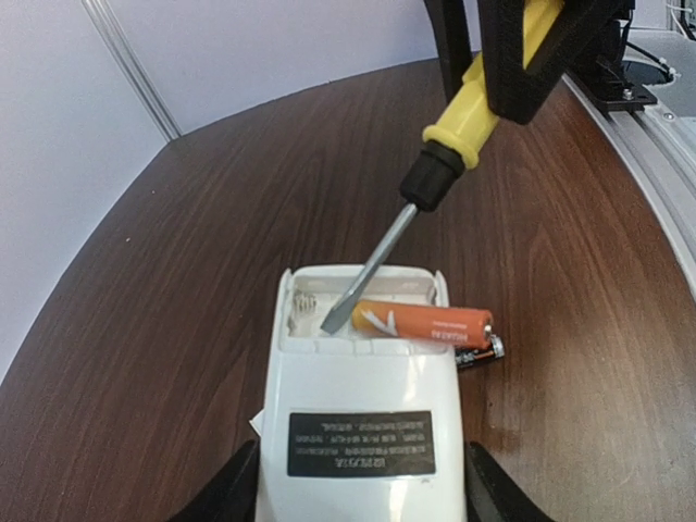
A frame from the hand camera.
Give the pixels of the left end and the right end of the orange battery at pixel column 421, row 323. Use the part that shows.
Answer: column 351, row 315 and column 491, row 330
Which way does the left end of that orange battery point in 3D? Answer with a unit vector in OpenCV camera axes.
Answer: [-0.84, -0.03, 0.55]
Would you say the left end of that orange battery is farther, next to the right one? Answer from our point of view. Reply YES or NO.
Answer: YES
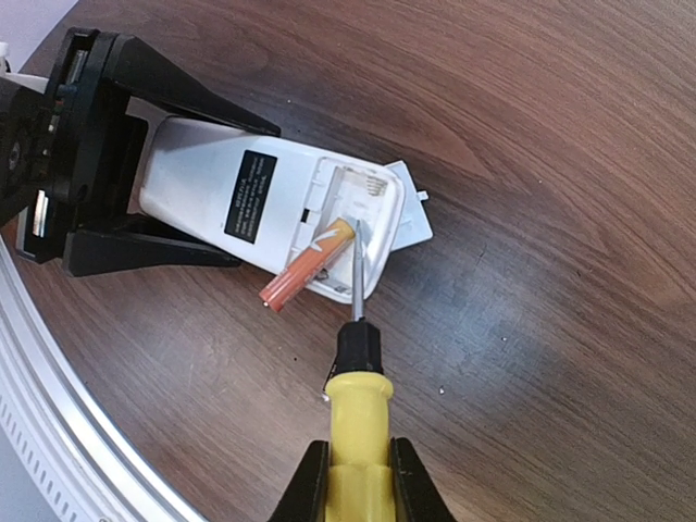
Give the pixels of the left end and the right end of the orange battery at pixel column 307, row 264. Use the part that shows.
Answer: column 265, row 305 and column 350, row 224
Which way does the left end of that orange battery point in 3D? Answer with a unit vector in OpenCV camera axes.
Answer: [-0.70, 0.68, -0.23]
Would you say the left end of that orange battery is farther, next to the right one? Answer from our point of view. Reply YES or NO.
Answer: NO
